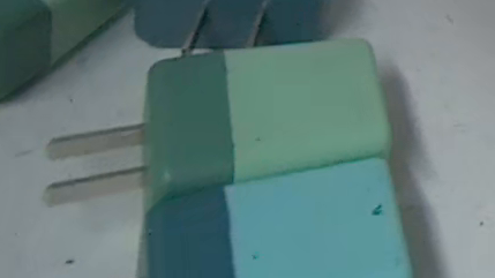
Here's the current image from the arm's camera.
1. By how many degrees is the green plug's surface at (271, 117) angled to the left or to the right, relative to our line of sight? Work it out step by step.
Normal (right, down, forward): (0.05, -0.64, -0.76)
Result: 5° to the right
